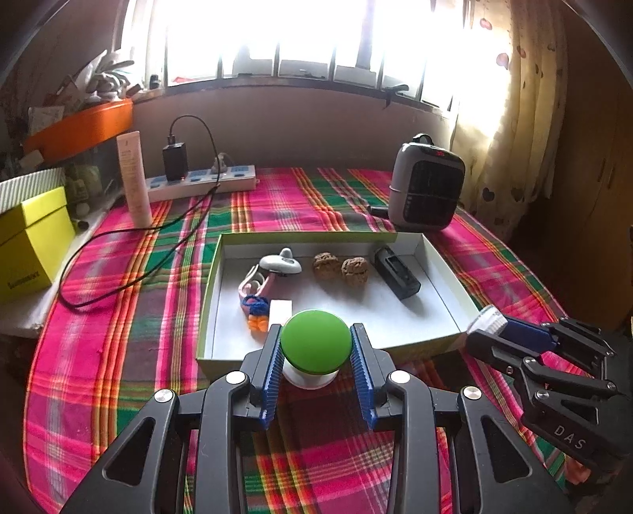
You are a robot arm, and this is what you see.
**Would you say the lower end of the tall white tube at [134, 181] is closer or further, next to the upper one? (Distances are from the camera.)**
further

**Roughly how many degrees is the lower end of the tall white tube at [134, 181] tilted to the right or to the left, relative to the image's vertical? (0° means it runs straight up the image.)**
right by 9 deg

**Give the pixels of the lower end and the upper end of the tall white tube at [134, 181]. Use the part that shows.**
[144, 228] and [129, 132]

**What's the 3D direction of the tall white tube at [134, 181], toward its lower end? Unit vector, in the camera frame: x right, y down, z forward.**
[-0.09, 0.83, 0.55]

